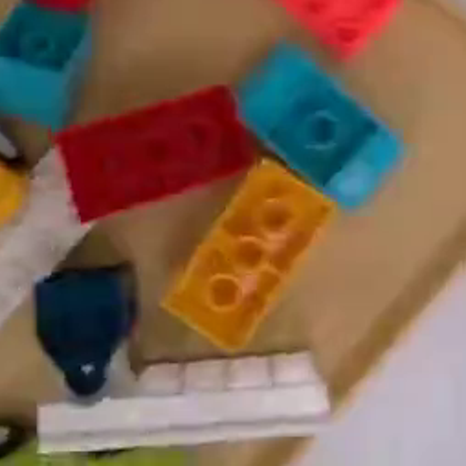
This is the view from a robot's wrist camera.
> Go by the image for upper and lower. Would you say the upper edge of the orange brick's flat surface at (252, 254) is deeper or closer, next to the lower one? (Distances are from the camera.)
Closer
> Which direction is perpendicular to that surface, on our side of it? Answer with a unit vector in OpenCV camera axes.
x=-0.02, y=0.21, z=-0.98
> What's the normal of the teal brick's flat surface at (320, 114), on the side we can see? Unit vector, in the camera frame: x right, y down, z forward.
x=-0.05, y=0.17, z=-0.98
